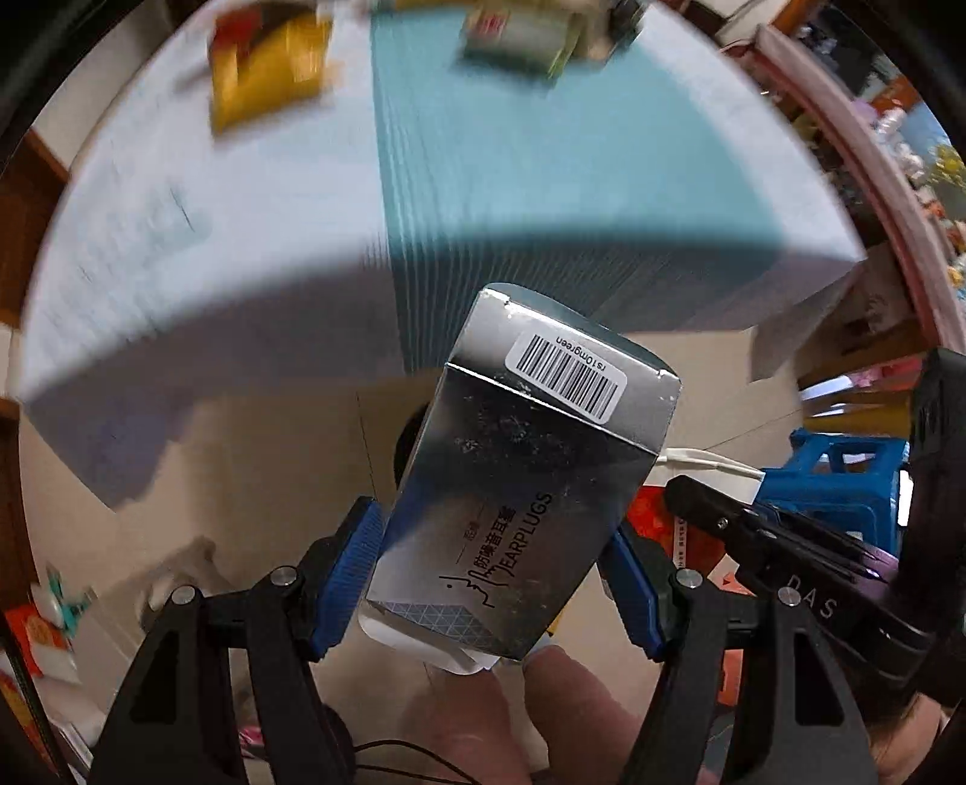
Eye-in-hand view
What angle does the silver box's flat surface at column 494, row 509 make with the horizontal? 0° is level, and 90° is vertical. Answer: 28°.
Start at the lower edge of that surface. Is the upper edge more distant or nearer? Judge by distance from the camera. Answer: Nearer.
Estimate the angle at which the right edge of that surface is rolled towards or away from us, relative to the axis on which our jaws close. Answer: Towards by 8°.
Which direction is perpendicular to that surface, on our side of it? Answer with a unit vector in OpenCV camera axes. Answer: x=-0.12, y=0.21, z=-0.97
